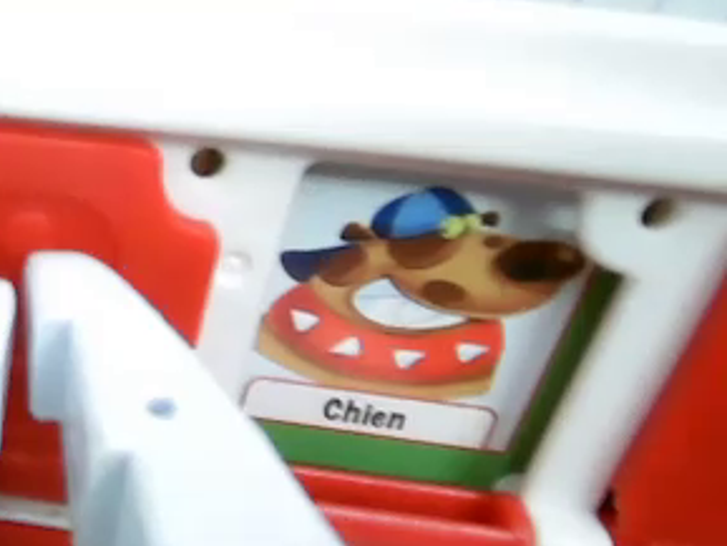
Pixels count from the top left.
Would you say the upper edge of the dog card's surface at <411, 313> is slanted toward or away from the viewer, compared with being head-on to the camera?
toward
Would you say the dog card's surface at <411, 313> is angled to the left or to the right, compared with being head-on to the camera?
right
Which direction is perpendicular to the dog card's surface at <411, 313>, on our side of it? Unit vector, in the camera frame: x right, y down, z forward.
[0.25, 0.52, -0.82]
